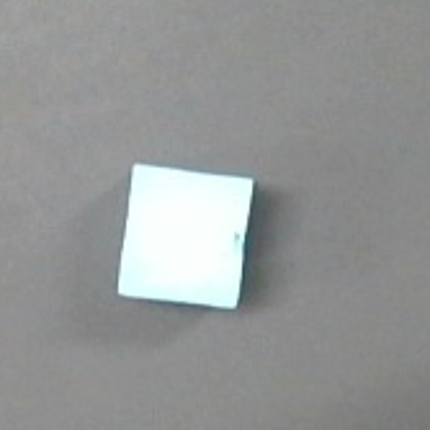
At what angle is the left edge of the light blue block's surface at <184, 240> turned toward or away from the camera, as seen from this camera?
3° away from the camera

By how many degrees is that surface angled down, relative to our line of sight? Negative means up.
3

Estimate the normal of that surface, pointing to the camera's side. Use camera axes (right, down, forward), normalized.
[-0.02, 0.02, -1.00]

